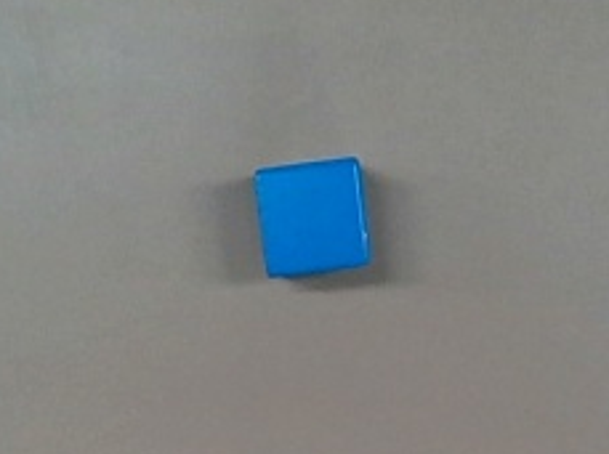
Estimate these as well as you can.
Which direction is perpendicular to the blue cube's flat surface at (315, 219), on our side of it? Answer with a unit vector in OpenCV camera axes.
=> x=-0.05, y=0.01, z=-1.00
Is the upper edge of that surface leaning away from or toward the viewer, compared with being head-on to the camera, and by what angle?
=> 0 degrees.
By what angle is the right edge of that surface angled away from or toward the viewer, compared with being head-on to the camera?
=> 2 degrees toward the viewer.
